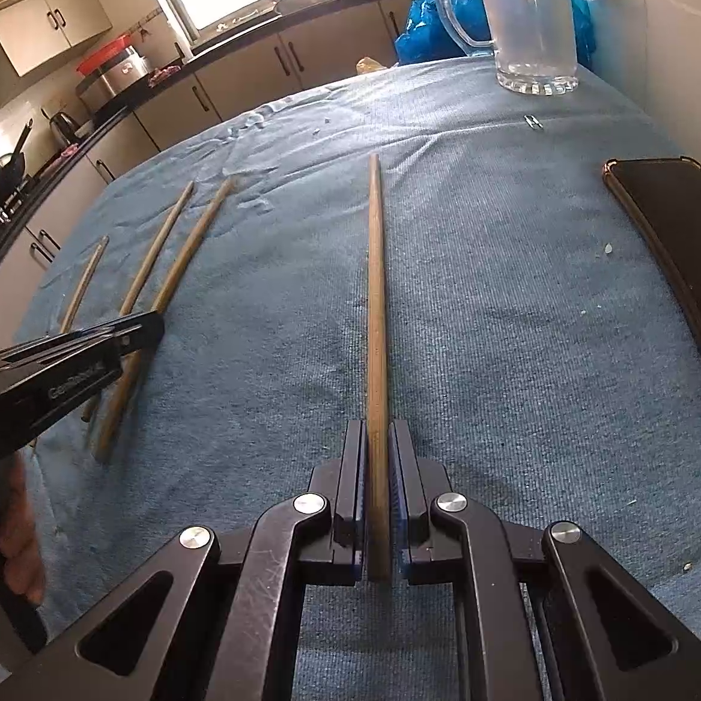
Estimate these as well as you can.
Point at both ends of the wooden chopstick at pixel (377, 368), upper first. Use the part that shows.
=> (374, 154) and (379, 581)
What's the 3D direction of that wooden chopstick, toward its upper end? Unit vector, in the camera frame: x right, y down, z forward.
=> (0.03, -0.86, 0.51)
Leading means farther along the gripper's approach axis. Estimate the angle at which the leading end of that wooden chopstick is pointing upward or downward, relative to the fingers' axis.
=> 42° upward
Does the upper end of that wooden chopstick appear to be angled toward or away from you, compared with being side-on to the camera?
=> Away from me
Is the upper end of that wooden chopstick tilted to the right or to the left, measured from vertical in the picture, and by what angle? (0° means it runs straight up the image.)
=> 1° to the left
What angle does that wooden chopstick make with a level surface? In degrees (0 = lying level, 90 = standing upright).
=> 0°
